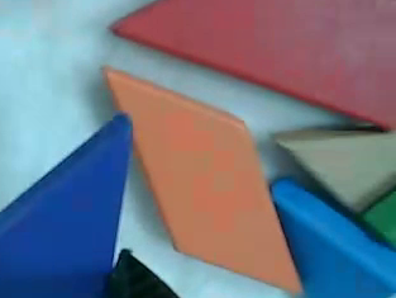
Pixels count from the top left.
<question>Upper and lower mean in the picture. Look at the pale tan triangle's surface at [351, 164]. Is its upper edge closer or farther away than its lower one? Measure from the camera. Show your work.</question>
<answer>Normal (right, down, forward): x=0.25, y=0.29, z=-0.92
Result: Closer.</answer>
